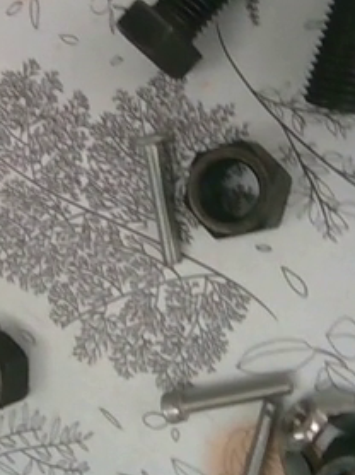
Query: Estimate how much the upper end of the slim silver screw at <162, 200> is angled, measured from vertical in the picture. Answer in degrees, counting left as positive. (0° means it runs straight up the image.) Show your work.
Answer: Ends: upper <149, 135>; lower <174, 266>
Result: 11
